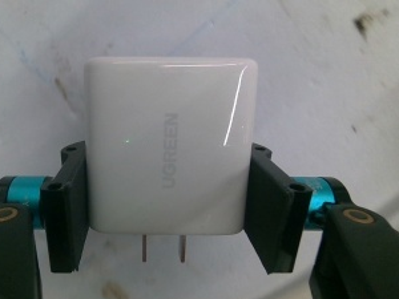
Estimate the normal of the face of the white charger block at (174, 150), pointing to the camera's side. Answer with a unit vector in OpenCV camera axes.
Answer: x=0.20, y=0.22, z=-0.96
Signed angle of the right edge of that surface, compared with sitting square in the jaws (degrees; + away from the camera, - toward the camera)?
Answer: 0
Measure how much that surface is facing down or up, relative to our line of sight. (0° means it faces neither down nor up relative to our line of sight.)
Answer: Down by 13 degrees
